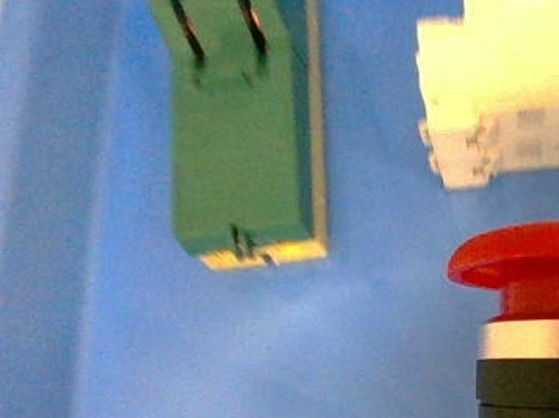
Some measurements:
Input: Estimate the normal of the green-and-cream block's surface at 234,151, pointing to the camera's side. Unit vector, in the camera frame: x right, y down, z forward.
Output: [-0.33, -0.43, -0.84]
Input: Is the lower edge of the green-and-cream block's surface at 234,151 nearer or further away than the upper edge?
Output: nearer
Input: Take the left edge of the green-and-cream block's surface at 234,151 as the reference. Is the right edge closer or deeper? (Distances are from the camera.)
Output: closer
